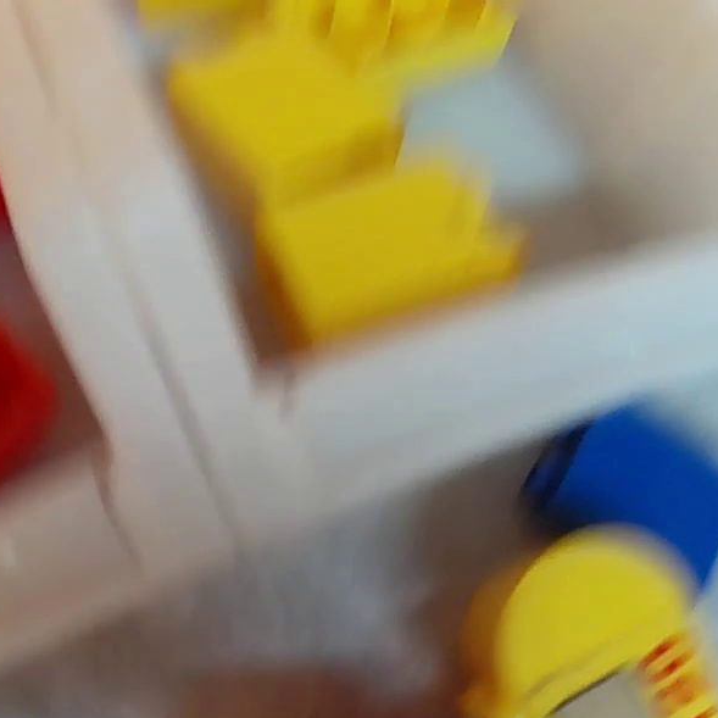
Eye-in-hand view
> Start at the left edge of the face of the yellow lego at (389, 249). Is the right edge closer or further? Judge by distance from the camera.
further
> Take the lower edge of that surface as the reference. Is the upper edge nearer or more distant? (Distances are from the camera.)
more distant
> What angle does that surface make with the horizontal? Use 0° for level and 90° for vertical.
1 deg
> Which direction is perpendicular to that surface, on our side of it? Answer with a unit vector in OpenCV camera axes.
[0.11, -0.30, -0.95]
